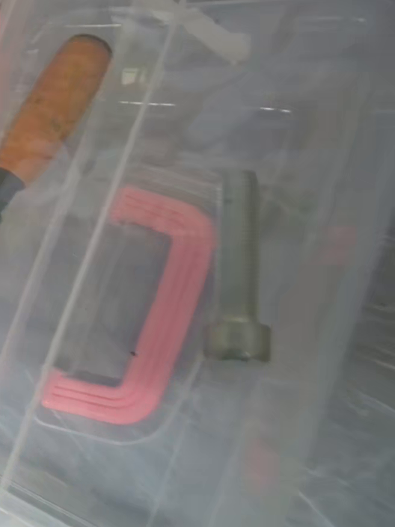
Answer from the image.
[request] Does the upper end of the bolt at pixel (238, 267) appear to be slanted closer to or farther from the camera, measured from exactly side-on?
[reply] Farther.
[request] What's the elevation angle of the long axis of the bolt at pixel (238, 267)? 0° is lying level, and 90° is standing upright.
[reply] 3 degrees.
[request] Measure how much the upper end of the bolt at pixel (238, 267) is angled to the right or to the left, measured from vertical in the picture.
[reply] 0 degrees.
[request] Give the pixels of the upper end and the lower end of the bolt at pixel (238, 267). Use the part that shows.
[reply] (238, 170) and (238, 361)
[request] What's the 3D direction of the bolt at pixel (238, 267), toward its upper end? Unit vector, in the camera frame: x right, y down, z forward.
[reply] (-0.02, -0.92, 0.38)
